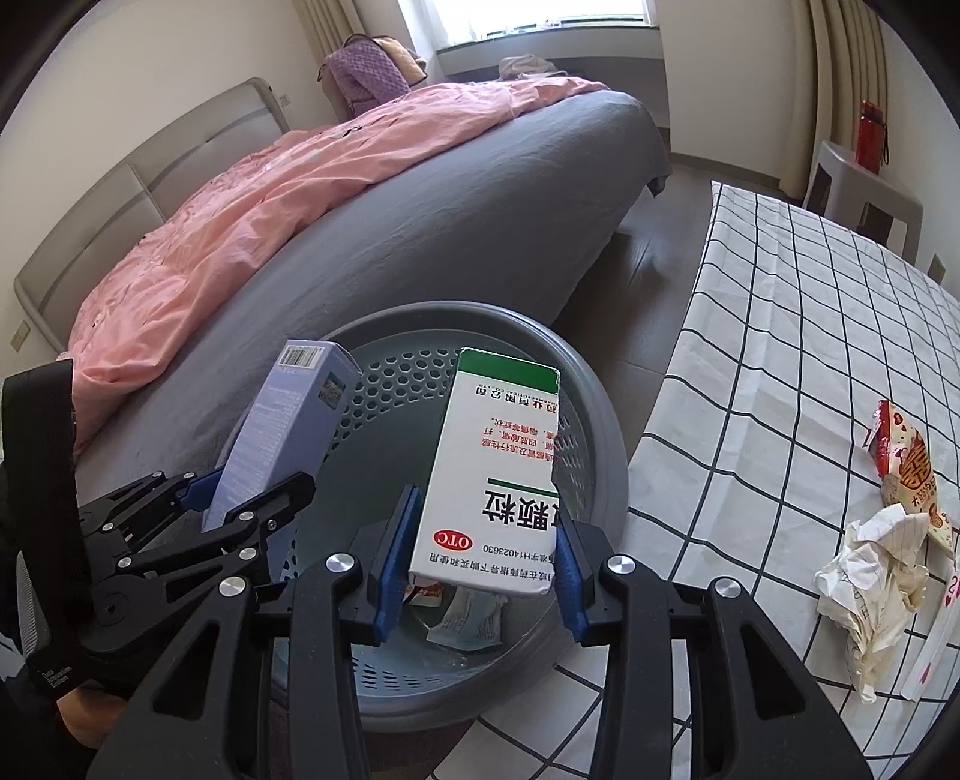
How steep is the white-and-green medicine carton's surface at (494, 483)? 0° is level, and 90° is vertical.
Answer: 20°
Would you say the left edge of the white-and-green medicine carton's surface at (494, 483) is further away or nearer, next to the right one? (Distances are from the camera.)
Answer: Nearer
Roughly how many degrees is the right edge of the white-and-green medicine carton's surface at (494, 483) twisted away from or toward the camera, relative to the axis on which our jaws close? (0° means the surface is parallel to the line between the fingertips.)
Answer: 11° away
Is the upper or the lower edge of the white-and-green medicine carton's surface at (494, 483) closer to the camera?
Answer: Lower
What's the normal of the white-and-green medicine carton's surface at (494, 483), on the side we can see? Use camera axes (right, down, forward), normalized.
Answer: x=0.19, y=-0.55, z=-0.82
